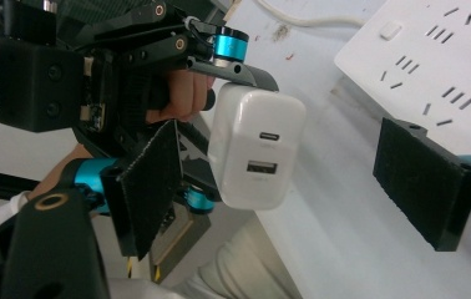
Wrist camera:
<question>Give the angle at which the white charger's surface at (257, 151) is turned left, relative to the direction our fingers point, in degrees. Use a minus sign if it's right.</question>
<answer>-8</answer>
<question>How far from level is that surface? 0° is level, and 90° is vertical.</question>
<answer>66 degrees</answer>
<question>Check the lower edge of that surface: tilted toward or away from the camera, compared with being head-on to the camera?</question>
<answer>away</answer>
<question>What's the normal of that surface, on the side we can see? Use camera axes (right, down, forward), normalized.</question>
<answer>[0.06, 0.30, -0.95]</answer>
